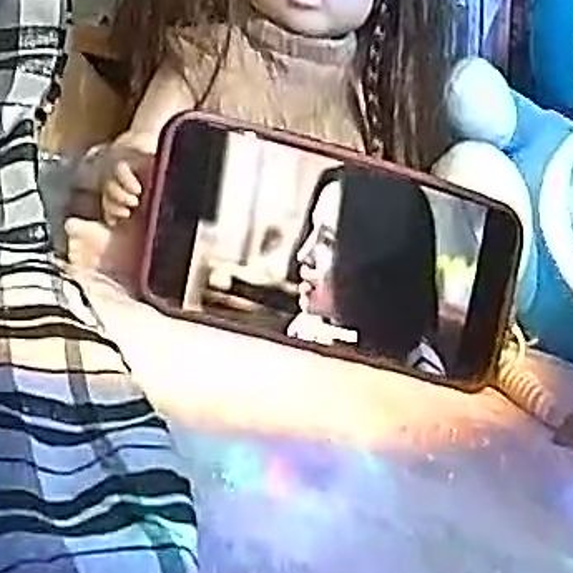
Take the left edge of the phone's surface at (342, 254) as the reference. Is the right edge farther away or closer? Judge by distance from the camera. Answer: farther away
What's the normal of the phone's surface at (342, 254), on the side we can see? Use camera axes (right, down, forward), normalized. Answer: (0.30, 0.12, -0.94)
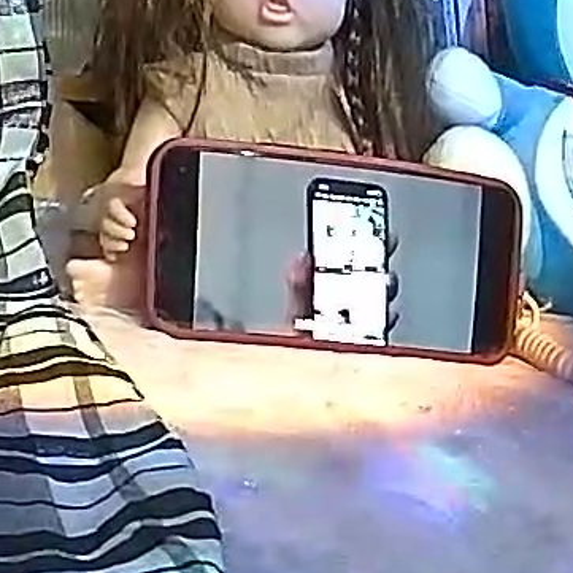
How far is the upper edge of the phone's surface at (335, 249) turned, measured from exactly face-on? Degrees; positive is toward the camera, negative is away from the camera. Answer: 2
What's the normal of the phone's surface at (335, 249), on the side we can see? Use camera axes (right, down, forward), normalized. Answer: (0.30, 0.07, -0.95)
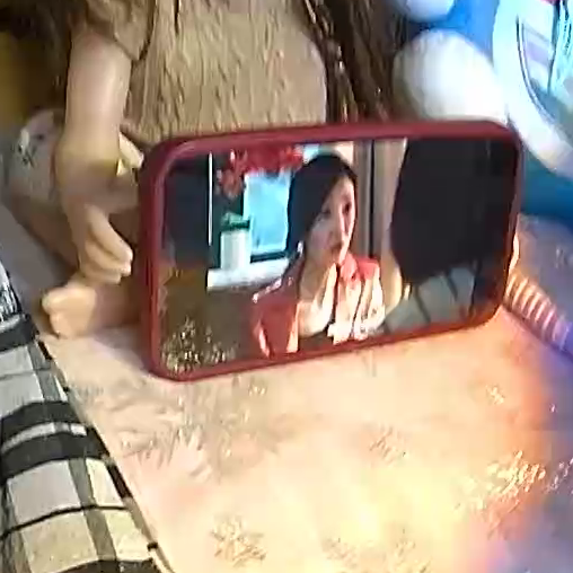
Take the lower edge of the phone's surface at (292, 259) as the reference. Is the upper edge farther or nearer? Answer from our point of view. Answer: nearer
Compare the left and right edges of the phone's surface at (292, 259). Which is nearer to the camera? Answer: the left edge
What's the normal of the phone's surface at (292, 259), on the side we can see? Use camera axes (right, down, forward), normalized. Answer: (0.51, 0.40, -0.76)
